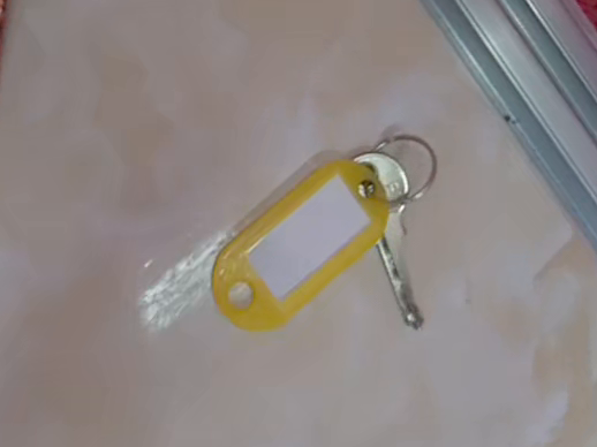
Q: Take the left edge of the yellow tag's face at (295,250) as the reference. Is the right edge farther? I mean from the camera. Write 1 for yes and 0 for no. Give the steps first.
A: Normal (right, down, forward): (0.24, -0.06, -0.97)
Result: 1
